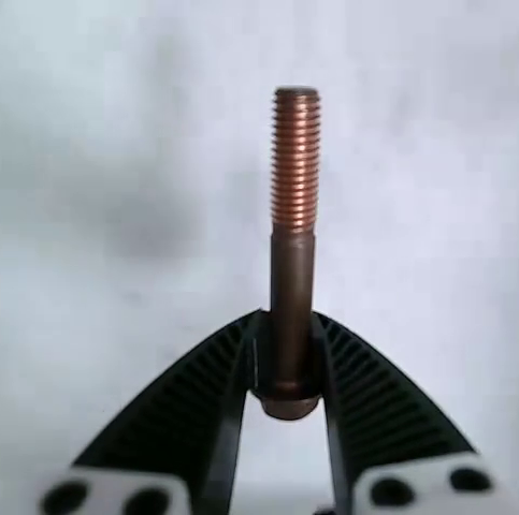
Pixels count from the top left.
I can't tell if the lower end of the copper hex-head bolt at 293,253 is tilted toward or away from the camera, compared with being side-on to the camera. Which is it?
away
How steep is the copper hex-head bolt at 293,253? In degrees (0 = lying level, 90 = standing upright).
12°
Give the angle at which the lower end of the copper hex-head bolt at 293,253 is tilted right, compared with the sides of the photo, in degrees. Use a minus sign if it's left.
-1
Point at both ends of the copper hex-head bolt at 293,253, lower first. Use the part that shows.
289,419 and 297,87
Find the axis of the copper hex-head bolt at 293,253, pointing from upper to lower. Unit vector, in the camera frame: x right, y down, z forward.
(0.00, 0.94, 0.34)
